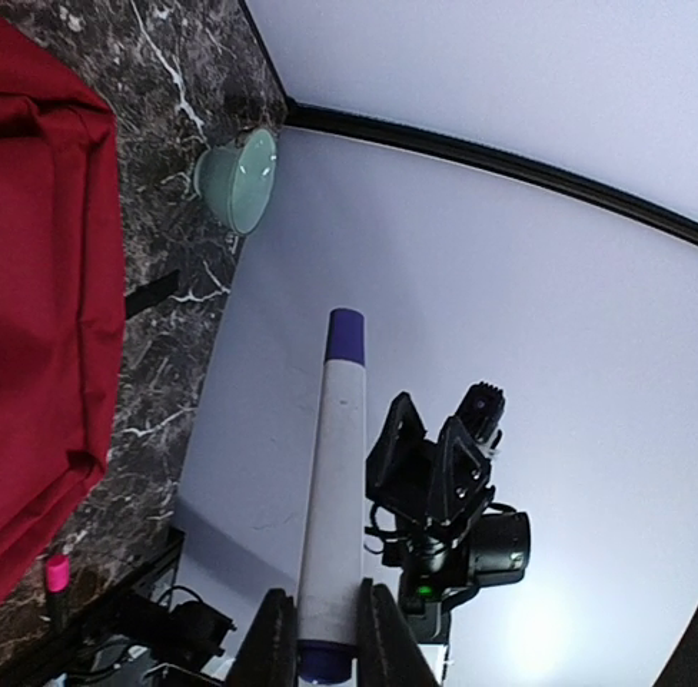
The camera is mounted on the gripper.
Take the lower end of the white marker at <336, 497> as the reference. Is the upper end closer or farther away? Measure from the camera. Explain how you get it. Ends: upper <349, 309>; lower <320, 683>
Axis, lower to upper (right, down, forward): (0.04, -0.58, 0.81)
Result: Farther away
